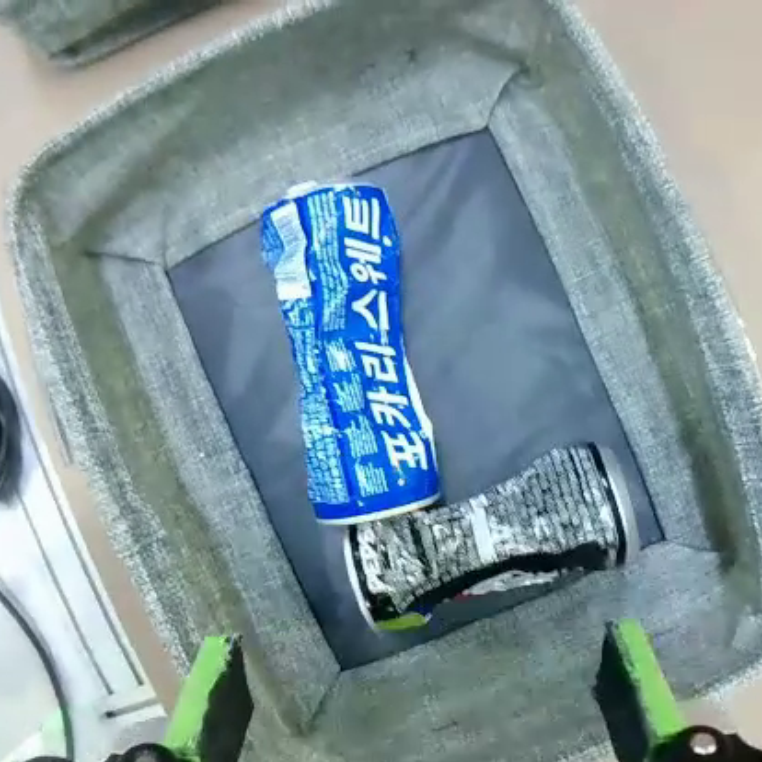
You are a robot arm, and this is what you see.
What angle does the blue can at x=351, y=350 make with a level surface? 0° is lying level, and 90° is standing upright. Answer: 1 degree
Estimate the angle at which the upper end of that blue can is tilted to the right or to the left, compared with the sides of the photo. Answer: left by 11 degrees
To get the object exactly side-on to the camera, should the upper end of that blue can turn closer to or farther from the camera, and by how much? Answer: turn it closer to the camera by 4 degrees
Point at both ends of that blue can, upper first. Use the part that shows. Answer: x=318, y=184 and x=386, y=516
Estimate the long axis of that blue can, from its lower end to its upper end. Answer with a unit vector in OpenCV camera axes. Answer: x=-0.20, y=-0.98, z=0.02
